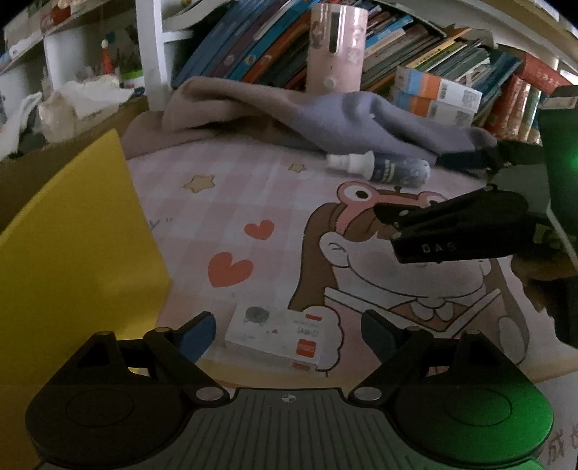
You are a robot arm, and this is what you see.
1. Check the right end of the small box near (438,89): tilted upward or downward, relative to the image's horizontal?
Down.
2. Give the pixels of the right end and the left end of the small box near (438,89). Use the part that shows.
(480,103) and (395,78)
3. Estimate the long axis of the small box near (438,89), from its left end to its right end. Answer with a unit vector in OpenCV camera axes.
(1.00, 0.05, 0.00)
